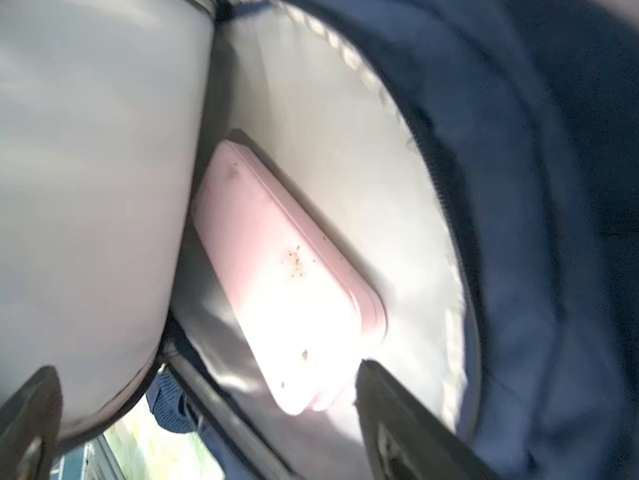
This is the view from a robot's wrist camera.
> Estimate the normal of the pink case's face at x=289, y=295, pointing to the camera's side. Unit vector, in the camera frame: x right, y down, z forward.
x=-0.64, y=0.03, z=-0.77
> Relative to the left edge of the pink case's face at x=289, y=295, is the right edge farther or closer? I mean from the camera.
Closer
